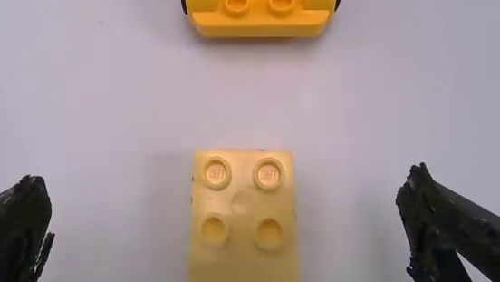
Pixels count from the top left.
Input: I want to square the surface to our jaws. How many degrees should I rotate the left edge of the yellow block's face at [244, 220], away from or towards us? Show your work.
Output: Normal (right, down, forward): x=0.01, y=-0.16, z=-0.99
Line between the fingertips: x=1.00, y=-0.01, z=0.08
Result: Turn it towards us by 4 deg
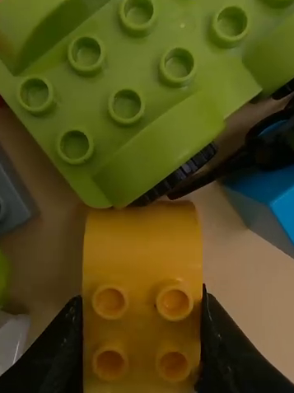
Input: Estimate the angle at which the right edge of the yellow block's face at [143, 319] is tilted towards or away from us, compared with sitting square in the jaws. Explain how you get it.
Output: Normal (right, down, forward): x=0.02, y=0.00, z=-1.00
Line between the fingertips: x=1.00, y=-0.01, z=0.05
Result: Towards by 1 deg
